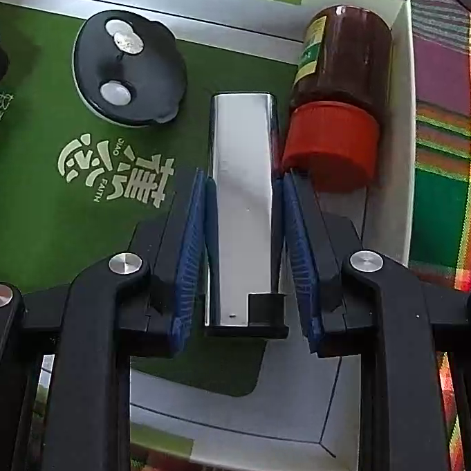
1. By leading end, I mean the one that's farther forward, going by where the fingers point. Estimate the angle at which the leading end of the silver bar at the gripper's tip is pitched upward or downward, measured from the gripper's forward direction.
Up by 38 deg
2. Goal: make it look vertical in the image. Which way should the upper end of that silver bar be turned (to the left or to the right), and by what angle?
Turn it left by 1 deg
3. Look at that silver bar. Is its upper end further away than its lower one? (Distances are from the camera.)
Yes
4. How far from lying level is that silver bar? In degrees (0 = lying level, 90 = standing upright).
0 deg
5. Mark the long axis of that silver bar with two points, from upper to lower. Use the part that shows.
<247, 92> and <243, 339>
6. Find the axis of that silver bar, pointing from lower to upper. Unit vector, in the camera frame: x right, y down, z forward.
x=0.02, y=-0.96, z=0.26
